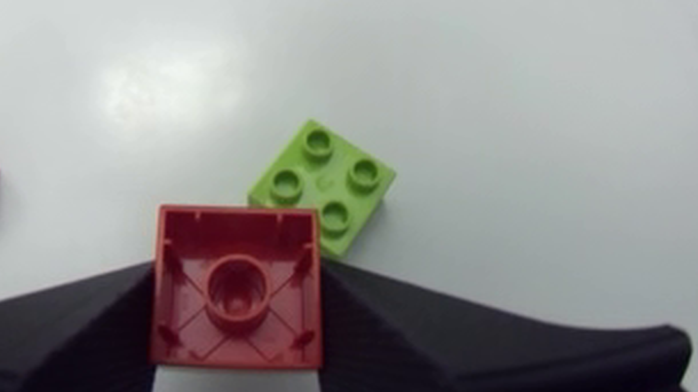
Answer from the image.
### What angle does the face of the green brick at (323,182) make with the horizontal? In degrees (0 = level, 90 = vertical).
2 degrees.

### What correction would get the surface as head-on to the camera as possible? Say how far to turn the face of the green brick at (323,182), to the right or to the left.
Turn it to the left by 7 degrees.

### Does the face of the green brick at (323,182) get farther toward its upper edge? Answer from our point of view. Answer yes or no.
Yes.

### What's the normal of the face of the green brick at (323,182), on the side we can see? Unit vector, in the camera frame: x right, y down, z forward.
(0.16, -0.37, -0.92)

